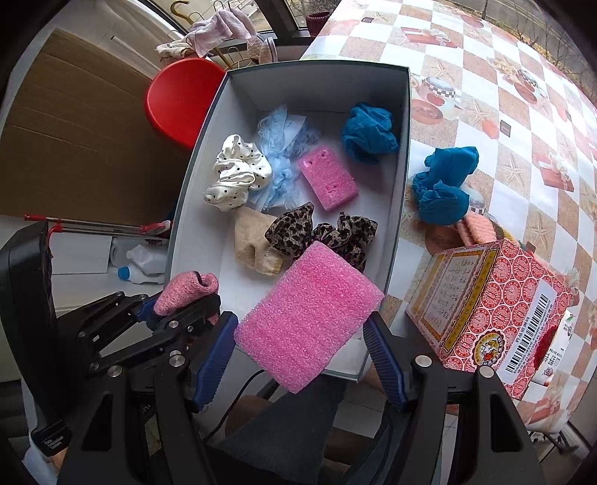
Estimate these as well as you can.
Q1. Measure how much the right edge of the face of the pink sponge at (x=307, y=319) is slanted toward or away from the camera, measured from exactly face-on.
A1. toward the camera by 8 deg

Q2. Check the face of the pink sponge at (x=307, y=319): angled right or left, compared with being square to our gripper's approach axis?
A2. left

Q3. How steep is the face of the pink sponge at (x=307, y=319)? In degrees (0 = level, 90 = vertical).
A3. 17 deg

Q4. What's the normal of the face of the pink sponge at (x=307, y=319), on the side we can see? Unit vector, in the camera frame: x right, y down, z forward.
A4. (-0.18, -0.35, -0.92)

